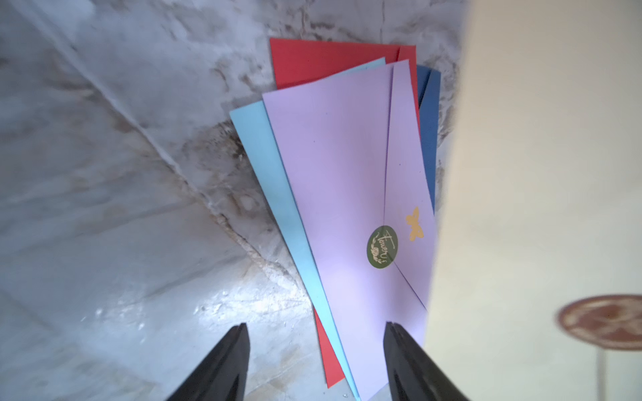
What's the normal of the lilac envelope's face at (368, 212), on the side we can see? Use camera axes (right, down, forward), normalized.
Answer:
[0.44, 0.09, -0.89]
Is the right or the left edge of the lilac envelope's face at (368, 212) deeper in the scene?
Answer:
The right edge
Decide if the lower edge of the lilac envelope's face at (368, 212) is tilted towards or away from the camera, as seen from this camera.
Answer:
Away from the camera
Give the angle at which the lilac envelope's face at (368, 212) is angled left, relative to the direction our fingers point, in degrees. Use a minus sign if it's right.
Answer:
-27
